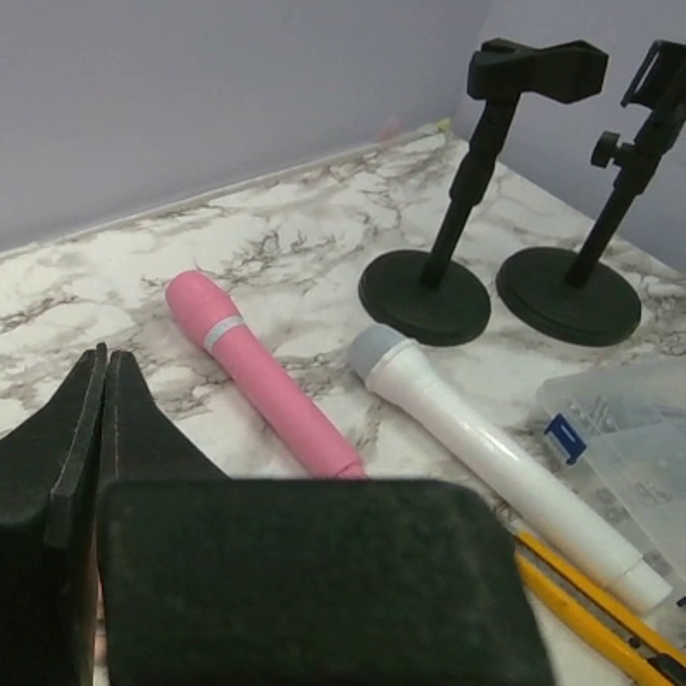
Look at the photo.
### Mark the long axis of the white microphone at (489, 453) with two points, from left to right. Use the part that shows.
(360, 334) and (655, 606)

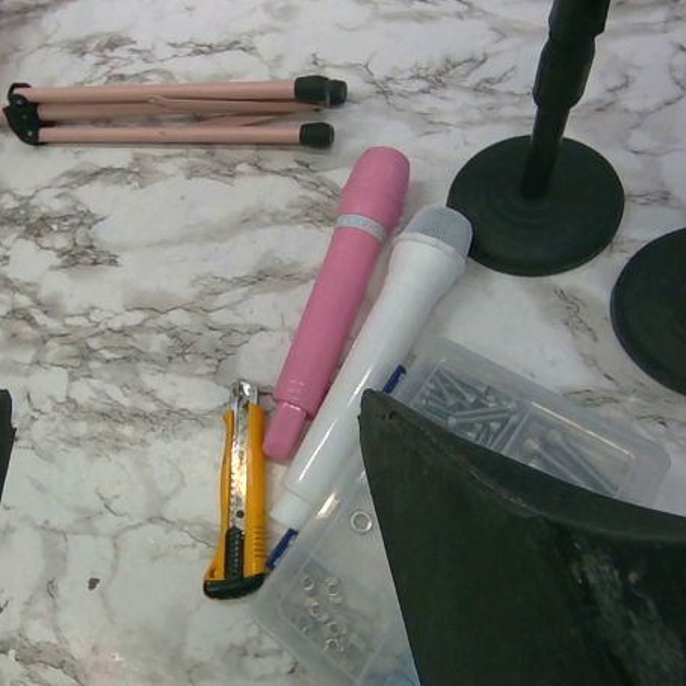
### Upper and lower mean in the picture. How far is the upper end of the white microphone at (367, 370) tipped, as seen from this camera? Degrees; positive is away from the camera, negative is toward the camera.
12

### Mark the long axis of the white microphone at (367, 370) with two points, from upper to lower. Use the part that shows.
(454, 211) and (281, 523)

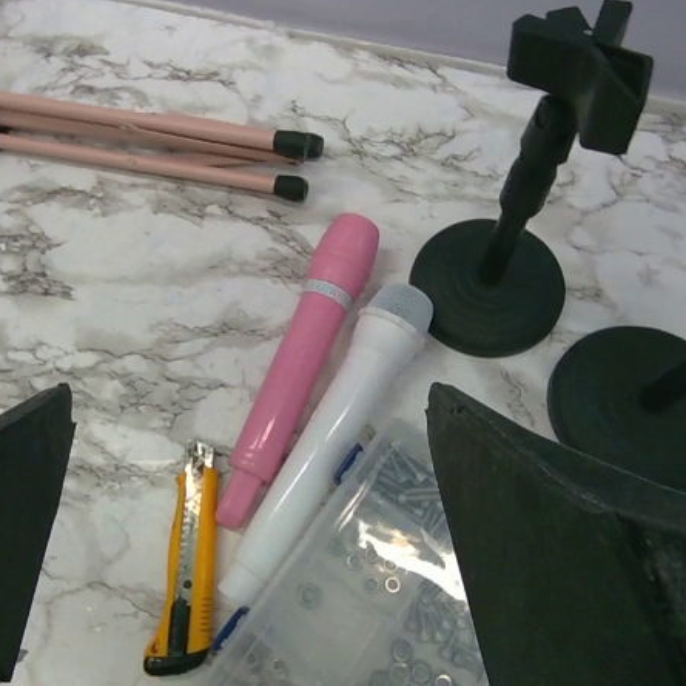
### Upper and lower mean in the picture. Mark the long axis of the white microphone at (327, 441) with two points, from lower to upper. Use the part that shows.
(234, 603) and (415, 287)

